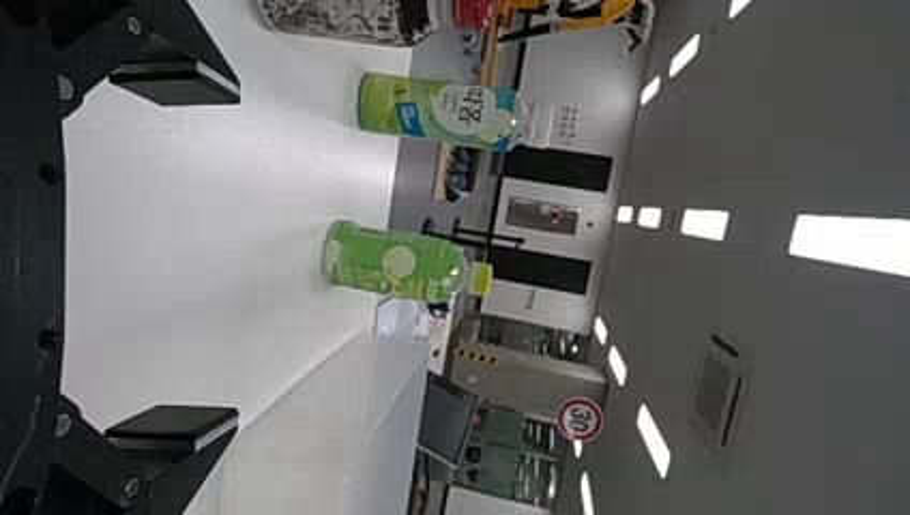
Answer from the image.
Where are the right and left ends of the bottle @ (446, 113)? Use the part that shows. (533, 126) and (357, 101)
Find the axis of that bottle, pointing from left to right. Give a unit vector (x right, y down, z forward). [0.98, 0.17, -0.10]
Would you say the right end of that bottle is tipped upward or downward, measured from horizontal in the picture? down
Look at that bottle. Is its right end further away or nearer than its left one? nearer
